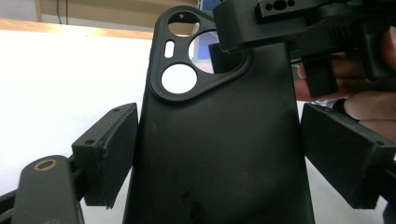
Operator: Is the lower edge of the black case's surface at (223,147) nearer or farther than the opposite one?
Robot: Nearer.
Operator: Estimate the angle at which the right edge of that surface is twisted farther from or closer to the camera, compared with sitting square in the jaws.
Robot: 2° farther from the camera.
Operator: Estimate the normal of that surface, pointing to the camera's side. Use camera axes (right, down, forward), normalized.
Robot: [0.03, -0.31, -0.95]
